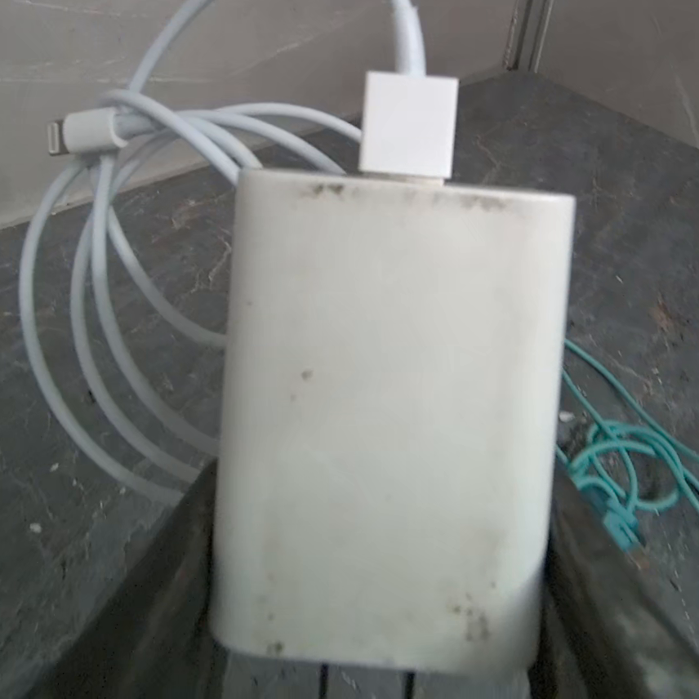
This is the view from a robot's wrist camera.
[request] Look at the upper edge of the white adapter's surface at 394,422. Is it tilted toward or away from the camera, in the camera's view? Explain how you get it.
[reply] Normal (right, down, forward): [-0.06, 0.27, -0.96]
Result: toward the camera
